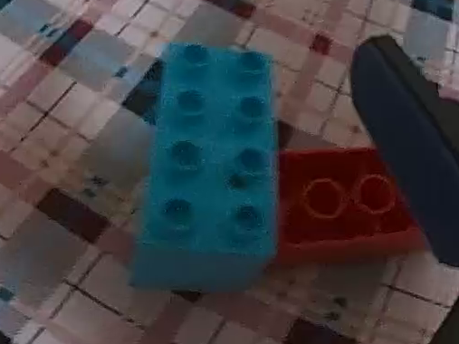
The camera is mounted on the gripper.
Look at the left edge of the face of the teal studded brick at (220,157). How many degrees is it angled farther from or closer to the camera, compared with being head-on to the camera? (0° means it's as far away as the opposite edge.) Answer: Closer by 12°
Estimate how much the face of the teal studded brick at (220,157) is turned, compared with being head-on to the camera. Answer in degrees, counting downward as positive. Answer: -26
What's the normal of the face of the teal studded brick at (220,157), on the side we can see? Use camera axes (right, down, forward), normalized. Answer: (0.20, -0.41, -0.89)
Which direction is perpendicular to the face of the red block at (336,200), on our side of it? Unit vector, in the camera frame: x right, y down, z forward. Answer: (0.21, -0.35, -0.91)
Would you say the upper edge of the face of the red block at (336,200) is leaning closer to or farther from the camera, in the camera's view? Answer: Farther
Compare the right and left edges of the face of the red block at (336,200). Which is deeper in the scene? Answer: Right
